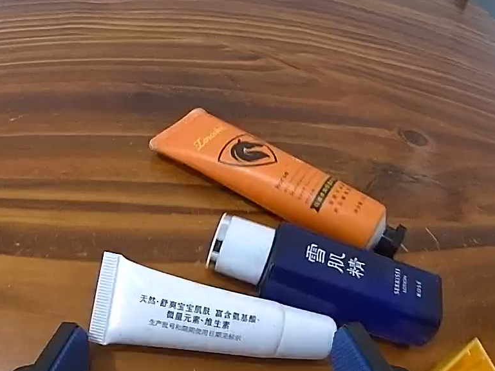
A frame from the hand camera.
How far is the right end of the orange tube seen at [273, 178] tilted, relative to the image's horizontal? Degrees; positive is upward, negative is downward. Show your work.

Ends: right [383, 240]; left [159, 120]
Result: -28

